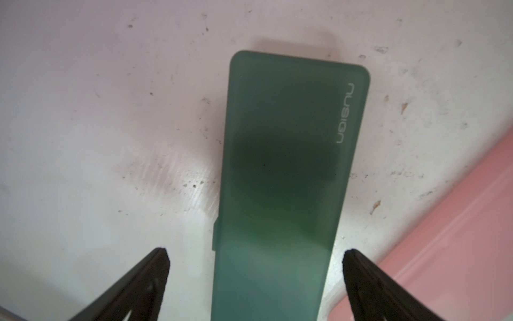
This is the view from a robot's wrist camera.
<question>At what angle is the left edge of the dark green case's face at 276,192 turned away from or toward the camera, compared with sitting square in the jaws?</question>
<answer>Away by 2°.</answer>
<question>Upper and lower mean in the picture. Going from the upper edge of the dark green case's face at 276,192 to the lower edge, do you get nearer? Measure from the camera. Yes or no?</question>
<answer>No.</answer>
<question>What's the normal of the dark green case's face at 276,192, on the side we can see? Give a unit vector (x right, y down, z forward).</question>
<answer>(-0.04, 0.21, -0.98)</answer>
